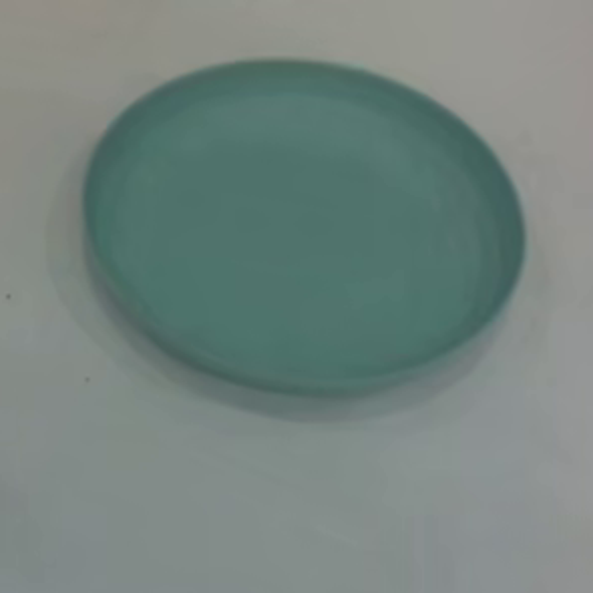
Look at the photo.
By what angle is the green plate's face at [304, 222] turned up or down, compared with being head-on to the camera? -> up by 43°
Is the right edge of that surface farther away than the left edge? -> yes
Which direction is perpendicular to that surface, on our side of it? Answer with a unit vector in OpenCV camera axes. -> x=0.15, y=-0.63, z=-0.76
